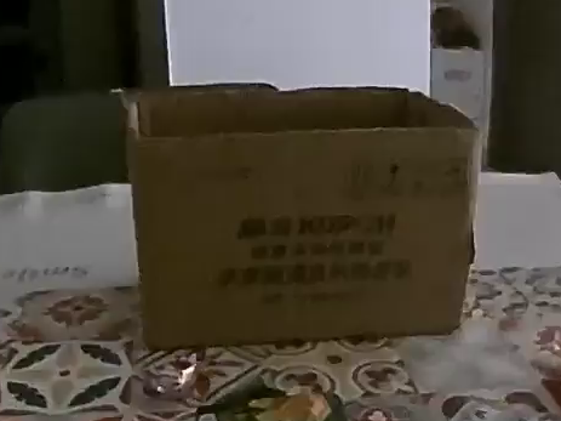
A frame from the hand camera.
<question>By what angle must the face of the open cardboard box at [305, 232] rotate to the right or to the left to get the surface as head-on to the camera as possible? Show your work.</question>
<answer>Normal (right, down, forward): [0.15, 0.35, -0.92]
Result: Turn it 11 degrees left</answer>
